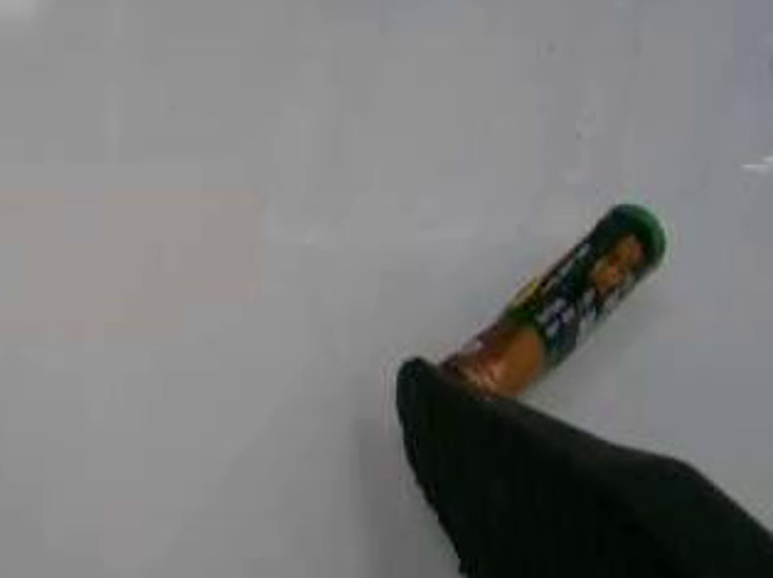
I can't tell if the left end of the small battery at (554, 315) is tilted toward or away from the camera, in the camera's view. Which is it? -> Toward the camera.
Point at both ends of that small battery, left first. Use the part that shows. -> (464, 401) and (657, 218)
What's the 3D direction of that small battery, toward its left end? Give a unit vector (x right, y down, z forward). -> x=-0.62, y=0.44, z=-0.64
